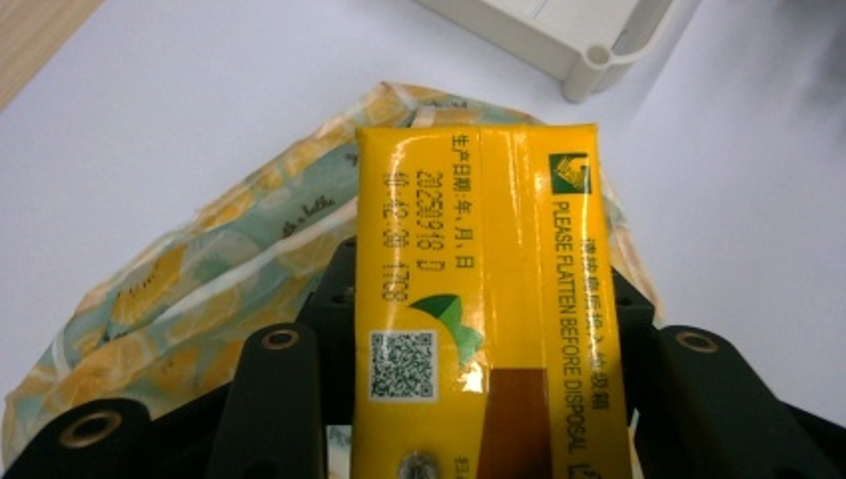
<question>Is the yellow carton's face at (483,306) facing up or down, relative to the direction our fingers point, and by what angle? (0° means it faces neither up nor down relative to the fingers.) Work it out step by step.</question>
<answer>Normal (right, down, forward): [0.02, -0.23, -0.97]
Fingers: [0.00, -0.30, 0.95]
Result: 31° up.</answer>
